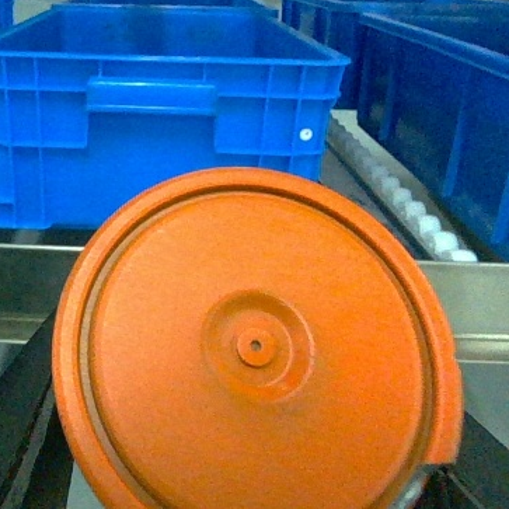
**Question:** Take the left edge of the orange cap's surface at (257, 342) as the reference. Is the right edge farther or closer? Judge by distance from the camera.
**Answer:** farther

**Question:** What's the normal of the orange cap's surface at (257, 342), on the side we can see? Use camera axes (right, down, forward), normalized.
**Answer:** x=0.21, y=-0.09, z=-0.97

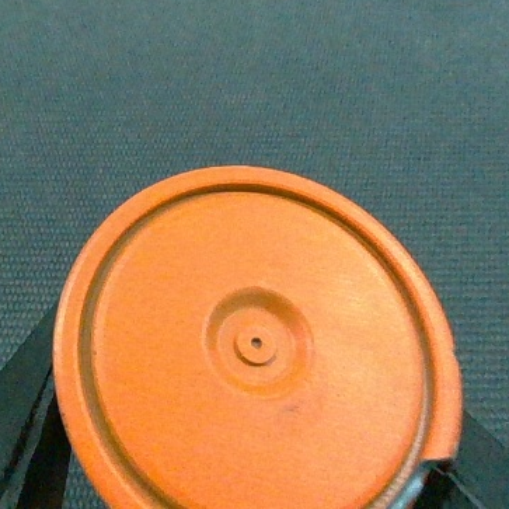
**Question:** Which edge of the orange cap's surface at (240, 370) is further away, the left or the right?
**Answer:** right

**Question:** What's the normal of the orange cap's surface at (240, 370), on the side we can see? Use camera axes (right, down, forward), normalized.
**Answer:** x=0.19, y=-0.26, z=-0.95

